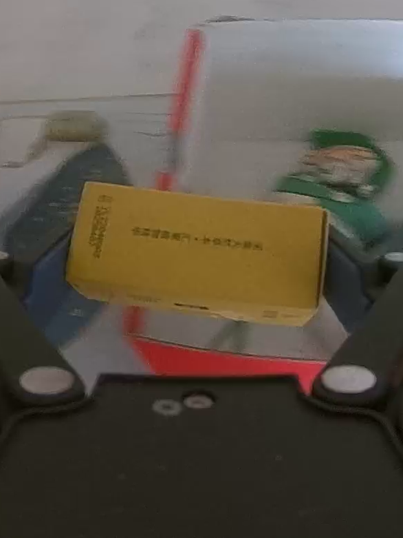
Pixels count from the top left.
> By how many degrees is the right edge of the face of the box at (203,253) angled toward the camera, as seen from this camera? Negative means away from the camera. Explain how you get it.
Normal (right, down, forward): (-0.04, -0.18, -0.98)
Result: 2
